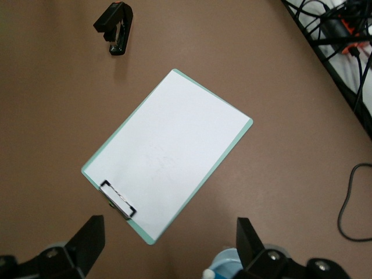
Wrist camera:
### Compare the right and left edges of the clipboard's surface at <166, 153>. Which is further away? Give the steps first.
Normal (right, down, forward): (-0.18, -0.32, -0.93)
Result: Left

